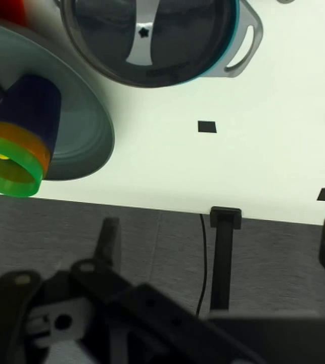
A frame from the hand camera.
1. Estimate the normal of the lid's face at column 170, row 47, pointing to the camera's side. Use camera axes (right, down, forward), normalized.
(-0.02, 0.81, -0.58)
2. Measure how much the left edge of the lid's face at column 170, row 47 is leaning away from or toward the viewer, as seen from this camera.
0 degrees.
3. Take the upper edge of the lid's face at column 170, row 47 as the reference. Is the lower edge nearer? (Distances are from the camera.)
No.
